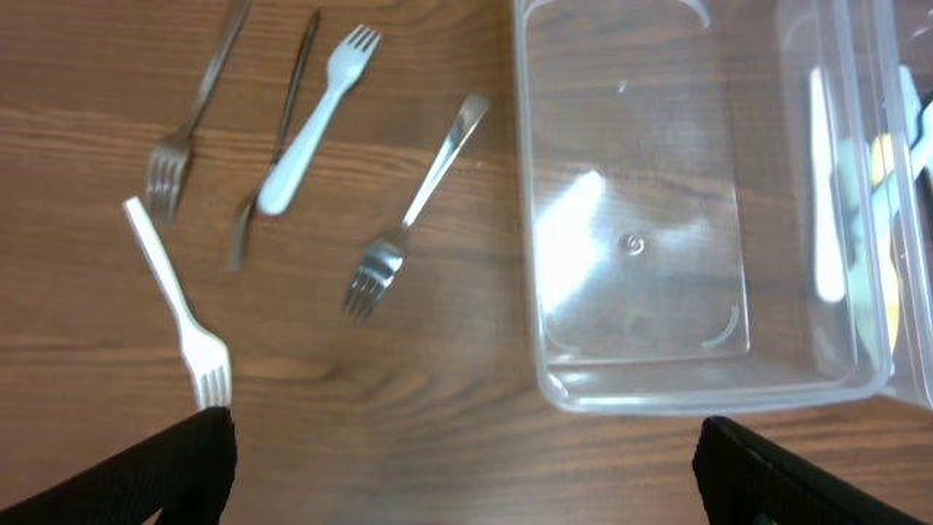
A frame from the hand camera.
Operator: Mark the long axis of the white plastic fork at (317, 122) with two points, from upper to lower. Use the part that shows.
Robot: (369, 26) and (267, 215)
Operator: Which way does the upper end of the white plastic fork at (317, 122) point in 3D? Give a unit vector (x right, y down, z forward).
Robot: (0.44, -0.89, 0.09)
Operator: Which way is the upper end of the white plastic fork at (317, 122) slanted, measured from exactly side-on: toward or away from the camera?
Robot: away
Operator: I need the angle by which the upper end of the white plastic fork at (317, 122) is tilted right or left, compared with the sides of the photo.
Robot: right by 28 degrees
